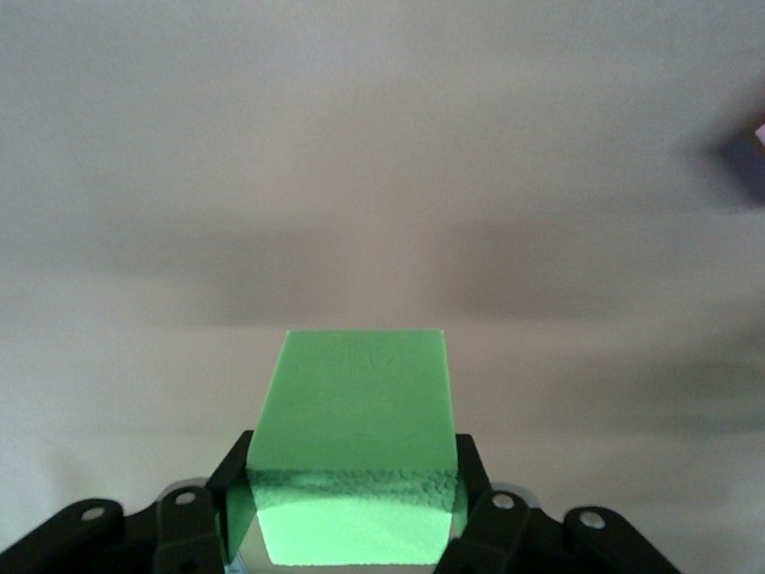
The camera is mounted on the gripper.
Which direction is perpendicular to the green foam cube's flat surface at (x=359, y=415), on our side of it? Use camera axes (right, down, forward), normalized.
x=-0.01, y=-0.81, z=-0.59
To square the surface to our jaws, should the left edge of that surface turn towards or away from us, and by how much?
Turn it away from us by 1 degree
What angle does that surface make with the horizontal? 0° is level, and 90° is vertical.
90 degrees
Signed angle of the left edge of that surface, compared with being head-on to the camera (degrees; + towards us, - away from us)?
-3
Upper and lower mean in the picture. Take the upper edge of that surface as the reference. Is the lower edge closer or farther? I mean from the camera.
Closer
